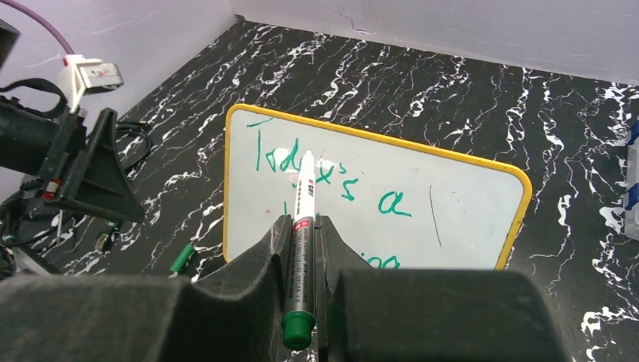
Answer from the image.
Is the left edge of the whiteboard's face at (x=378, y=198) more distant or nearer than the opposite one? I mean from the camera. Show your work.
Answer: Normal (right, down, forward): [-0.46, 0.26, -0.85]
Result: more distant
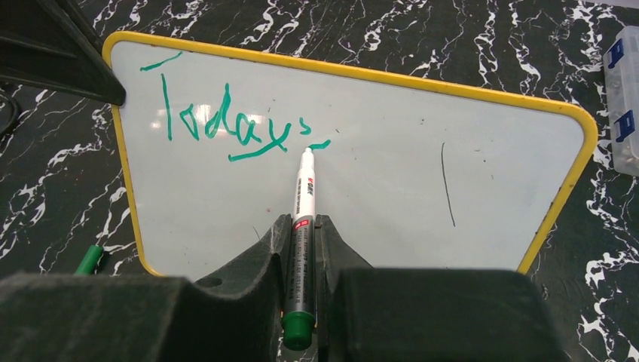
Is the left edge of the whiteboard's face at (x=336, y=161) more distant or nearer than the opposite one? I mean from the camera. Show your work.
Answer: Normal (right, down, forward): [-0.27, 0.42, -0.87]
Result: more distant
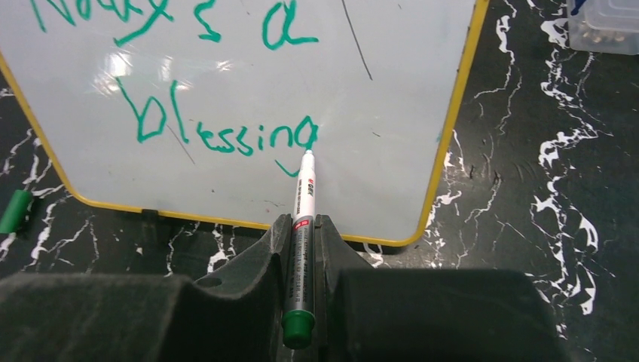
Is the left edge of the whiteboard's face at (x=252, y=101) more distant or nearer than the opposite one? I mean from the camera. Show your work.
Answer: Normal (right, down, forward): [-0.17, 0.57, -0.80]
Result: more distant
